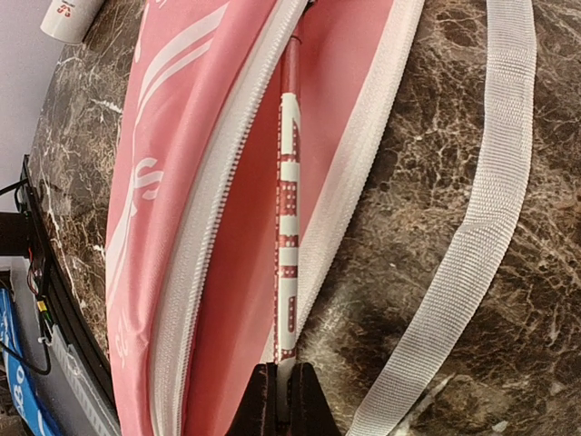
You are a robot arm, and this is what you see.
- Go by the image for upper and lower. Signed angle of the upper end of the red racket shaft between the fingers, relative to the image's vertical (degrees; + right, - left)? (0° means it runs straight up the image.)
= 1
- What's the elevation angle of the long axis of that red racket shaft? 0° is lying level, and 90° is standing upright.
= 2°
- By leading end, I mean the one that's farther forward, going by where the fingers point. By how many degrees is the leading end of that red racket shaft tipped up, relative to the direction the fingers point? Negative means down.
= 59
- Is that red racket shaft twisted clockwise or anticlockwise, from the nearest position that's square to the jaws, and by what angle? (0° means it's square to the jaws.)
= clockwise by 2°
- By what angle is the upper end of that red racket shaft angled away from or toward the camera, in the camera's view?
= away by 7°
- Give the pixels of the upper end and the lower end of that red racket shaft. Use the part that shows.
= column 290, row 22 and column 283, row 421
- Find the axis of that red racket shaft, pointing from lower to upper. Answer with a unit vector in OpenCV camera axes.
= [0.02, -1.00, 0.09]
